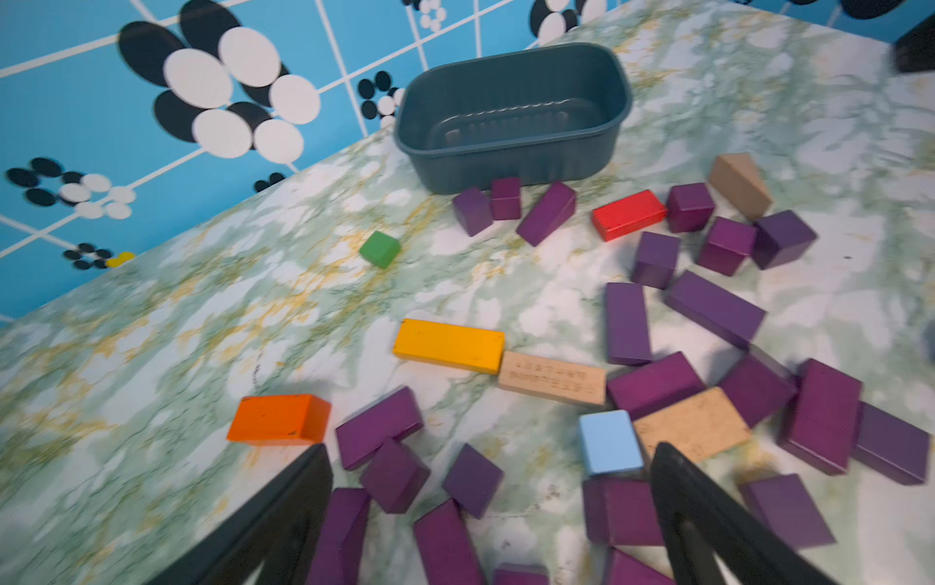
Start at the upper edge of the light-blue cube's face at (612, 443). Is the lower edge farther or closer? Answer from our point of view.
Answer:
closer
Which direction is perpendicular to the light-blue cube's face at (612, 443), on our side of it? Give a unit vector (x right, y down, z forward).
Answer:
[-0.22, -0.52, -0.82]
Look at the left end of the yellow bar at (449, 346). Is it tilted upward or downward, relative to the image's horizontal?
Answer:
upward
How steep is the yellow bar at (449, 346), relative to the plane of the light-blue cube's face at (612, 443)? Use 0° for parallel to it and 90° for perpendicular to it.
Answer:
2°
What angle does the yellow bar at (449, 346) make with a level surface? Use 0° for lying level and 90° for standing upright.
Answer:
0°
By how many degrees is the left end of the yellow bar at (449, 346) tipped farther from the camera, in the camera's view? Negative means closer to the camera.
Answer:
19
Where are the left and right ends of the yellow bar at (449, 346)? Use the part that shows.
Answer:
(395, 337) and (503, 355)
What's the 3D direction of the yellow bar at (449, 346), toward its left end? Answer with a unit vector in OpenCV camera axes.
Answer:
[-0.95, -0.11, 0.29]
